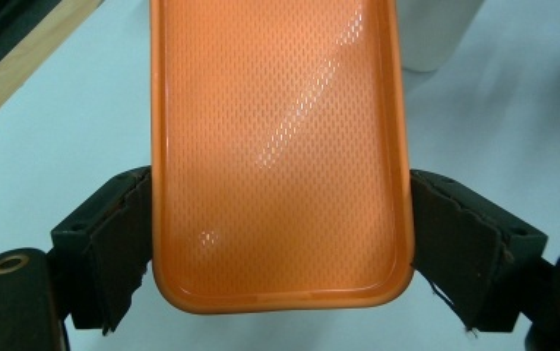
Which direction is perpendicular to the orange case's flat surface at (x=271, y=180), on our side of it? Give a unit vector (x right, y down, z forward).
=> (0.10, -0.13, -0.99)
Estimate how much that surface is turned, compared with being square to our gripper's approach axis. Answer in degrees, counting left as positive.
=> 0
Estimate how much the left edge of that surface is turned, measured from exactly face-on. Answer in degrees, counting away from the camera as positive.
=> -4
